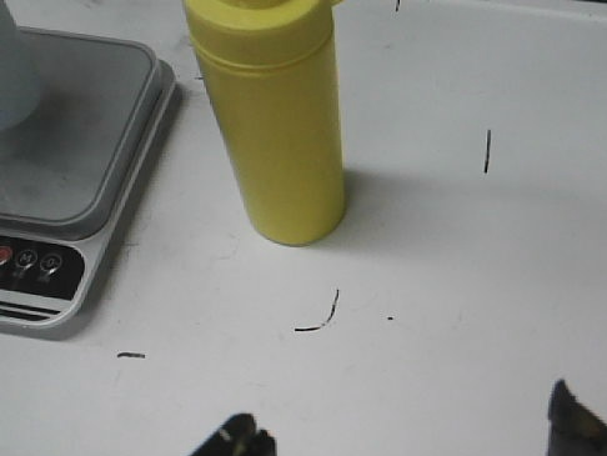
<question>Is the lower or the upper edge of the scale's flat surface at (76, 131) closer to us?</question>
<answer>lower</answer>
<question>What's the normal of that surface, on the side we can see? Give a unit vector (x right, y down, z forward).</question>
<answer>(-0.07, -0.53, -0.85)</answer>
